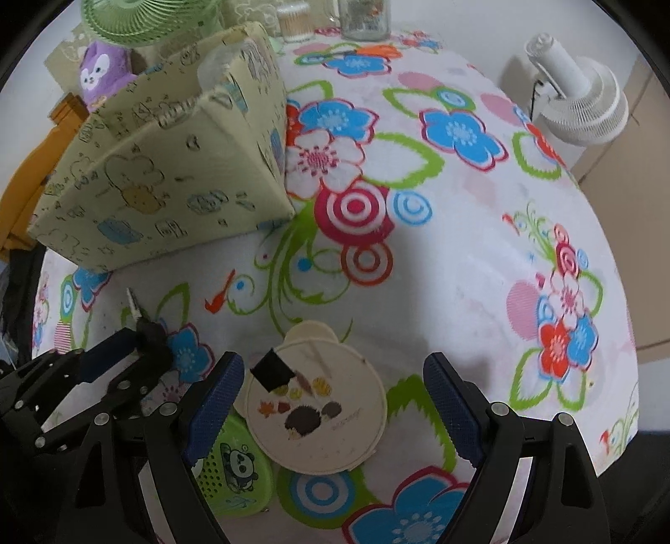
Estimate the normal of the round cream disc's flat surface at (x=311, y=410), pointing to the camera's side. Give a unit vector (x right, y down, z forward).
(-0.09, -0.36, -0.93)
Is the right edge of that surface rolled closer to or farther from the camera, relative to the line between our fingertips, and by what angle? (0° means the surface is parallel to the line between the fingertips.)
Closer to the camera by 6°.
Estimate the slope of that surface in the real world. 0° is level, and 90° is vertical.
0°.
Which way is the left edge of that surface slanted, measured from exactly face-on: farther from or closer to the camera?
Farther from the camera.
